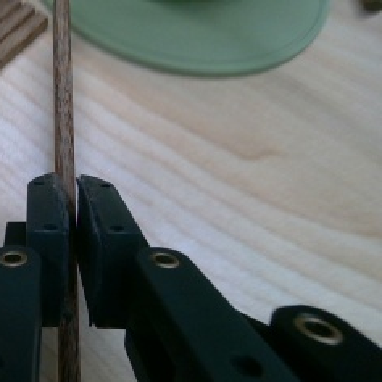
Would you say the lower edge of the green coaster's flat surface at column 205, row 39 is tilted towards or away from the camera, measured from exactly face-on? towards
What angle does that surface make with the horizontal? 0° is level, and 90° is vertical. 1 degree
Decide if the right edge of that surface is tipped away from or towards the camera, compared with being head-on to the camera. away
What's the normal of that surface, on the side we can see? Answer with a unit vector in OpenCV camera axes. x=0.43, y=-0.39, z=-0.81
